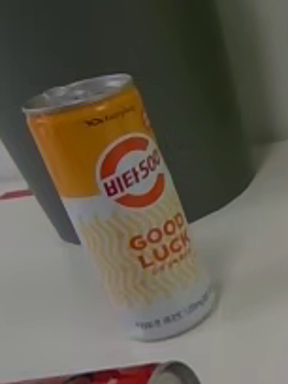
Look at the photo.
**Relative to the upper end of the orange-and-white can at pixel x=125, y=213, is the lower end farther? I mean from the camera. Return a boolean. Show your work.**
Ends: lower x=177, y=334; upper x=70, y=84
Axis, upper to lower (right, down, forward): [0.33, 0.90, 0.29]
Result: True

